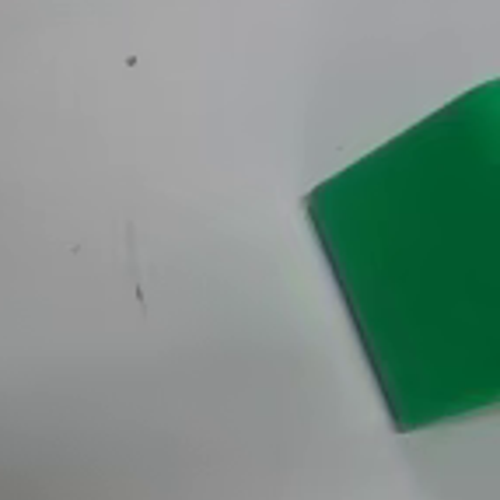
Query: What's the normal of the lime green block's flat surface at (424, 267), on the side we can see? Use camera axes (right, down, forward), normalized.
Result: (-0.77, 0.19, -0.61)
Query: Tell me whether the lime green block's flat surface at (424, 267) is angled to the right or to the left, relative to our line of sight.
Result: To the left.
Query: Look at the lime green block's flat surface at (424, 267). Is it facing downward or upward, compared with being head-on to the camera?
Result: Downward.
